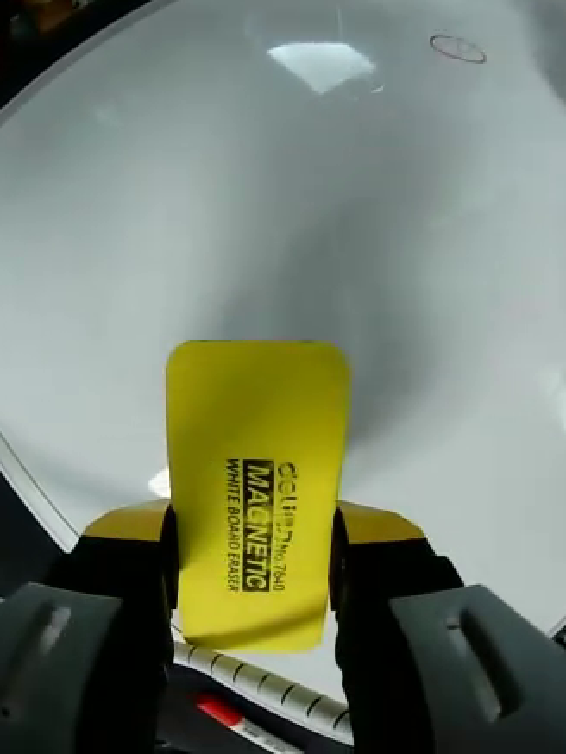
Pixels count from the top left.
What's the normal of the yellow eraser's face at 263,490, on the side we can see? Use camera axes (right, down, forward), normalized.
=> [0.06, 0.07, -1.00]
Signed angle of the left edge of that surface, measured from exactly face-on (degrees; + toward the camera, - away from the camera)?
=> 0
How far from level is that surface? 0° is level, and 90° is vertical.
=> 1°
